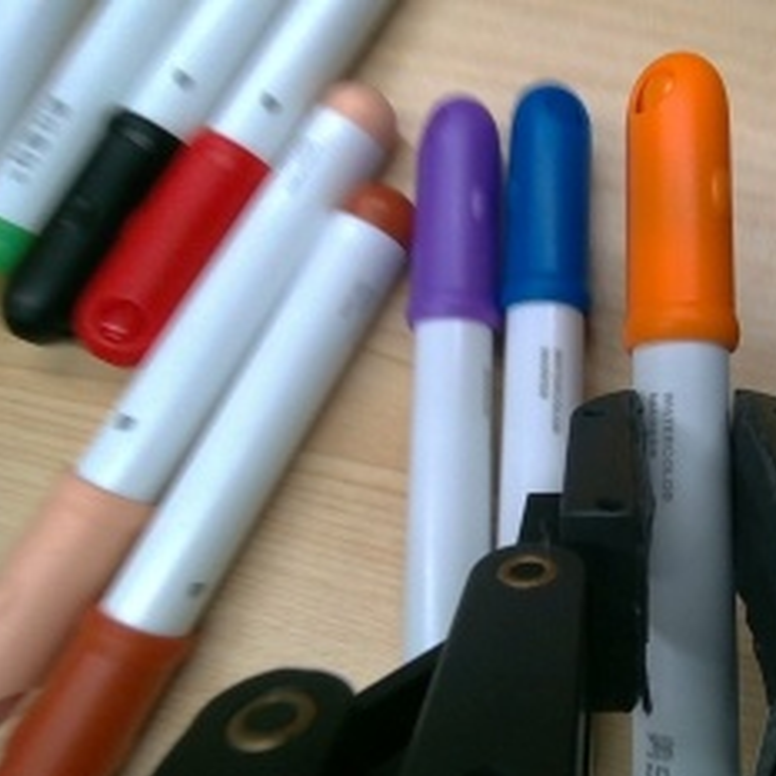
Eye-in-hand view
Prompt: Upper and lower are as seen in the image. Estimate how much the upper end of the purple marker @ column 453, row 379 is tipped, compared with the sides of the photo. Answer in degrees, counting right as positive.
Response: 3

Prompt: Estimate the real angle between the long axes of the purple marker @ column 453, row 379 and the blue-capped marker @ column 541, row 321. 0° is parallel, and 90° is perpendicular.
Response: 2°

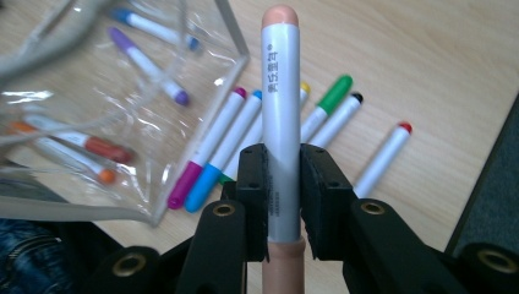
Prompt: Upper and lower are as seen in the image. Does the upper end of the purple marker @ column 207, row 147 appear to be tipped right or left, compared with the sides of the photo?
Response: right

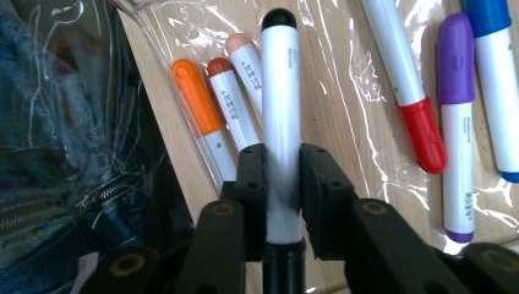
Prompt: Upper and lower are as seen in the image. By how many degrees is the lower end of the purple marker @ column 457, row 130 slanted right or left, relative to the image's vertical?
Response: right by 1°

